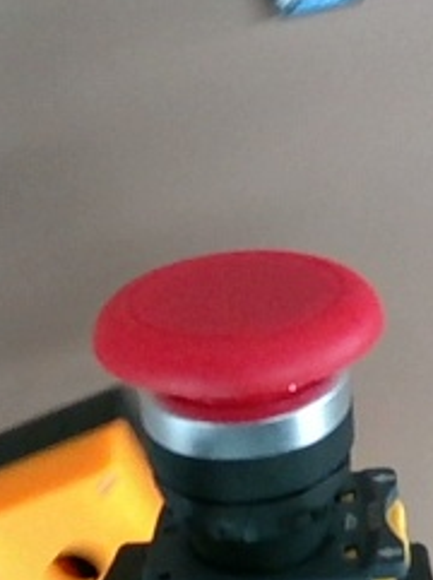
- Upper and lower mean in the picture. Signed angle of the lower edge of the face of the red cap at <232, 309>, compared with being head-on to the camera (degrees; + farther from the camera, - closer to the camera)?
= -63
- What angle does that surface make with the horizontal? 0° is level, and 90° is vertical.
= 89°
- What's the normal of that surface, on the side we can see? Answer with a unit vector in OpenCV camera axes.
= (-0.07, -0.90, -0.44)
